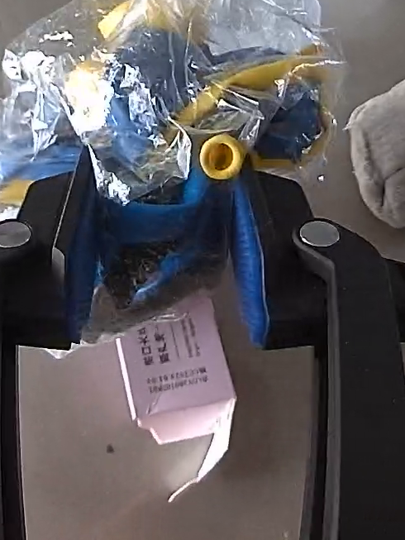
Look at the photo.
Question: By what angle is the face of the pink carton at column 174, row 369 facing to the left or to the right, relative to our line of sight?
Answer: Right by 2 degrees

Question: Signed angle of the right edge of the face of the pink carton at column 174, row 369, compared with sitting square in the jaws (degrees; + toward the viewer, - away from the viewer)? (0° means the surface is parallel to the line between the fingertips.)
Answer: 0

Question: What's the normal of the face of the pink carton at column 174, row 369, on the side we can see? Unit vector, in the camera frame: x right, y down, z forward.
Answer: [0.09, -0.26, -0.96]

